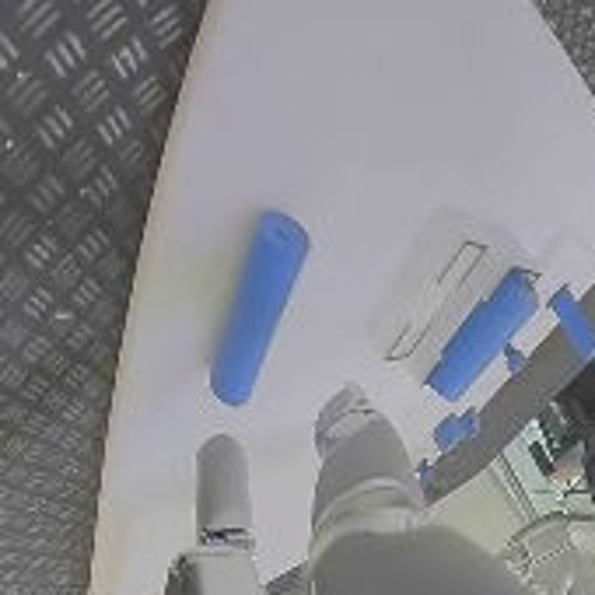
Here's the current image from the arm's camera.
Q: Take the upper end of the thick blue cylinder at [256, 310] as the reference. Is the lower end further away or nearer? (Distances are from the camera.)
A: Further away.
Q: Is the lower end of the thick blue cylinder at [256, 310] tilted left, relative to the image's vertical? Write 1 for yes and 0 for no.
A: 1
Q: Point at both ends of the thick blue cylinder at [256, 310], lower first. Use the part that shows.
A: [224, 401] and [291, 219]
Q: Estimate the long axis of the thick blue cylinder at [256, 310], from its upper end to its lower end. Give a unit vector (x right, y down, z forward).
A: x=-0.40, y=0.77, z=0.50
